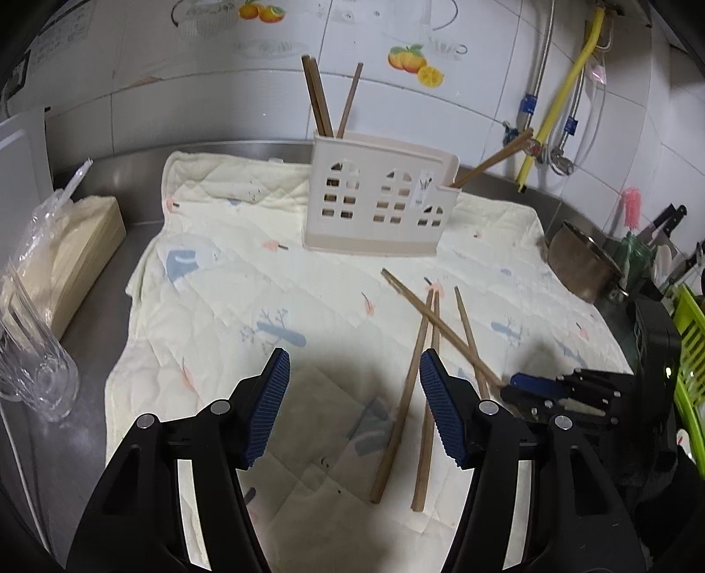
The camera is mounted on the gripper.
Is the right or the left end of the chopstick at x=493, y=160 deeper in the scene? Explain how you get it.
Ends: right x=535, y=132; left x=451, y=188
Axis, left to right (right, down, forward): x=0.52, y=-0.30, z=-0.80
Result: Left
